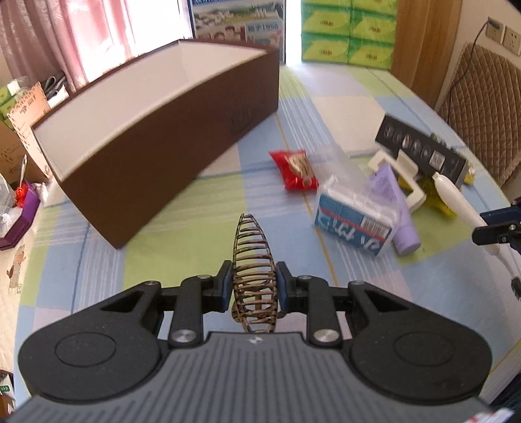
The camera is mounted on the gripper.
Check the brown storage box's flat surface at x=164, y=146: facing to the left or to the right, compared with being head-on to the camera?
To the right.
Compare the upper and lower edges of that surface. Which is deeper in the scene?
The lower edge.
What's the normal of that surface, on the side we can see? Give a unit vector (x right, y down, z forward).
(0.81, 0.47, -0.35)
